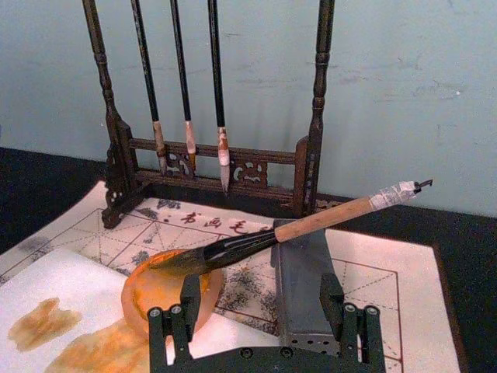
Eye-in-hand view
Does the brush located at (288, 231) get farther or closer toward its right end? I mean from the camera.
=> closer
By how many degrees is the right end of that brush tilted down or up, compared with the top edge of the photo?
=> 19 degrees up
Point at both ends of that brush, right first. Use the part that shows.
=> (433, 182) and (153, 276)
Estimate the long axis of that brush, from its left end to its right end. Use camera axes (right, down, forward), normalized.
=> (0.86, -0.36, -0.36)
